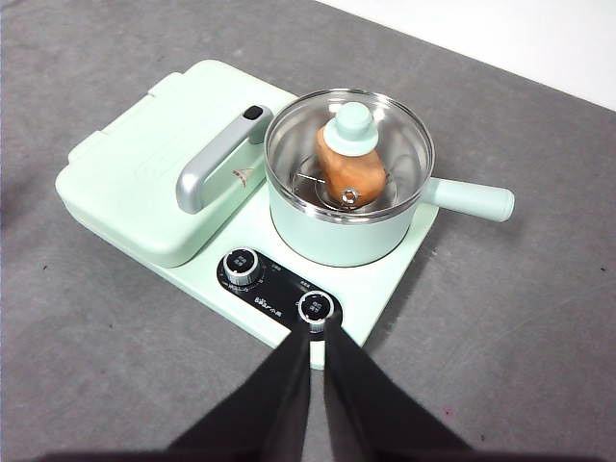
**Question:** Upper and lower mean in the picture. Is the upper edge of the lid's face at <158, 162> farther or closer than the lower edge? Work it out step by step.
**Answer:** Normal (right, down, forward): (0.01, -0.54, -0.84)
Result: Farther.

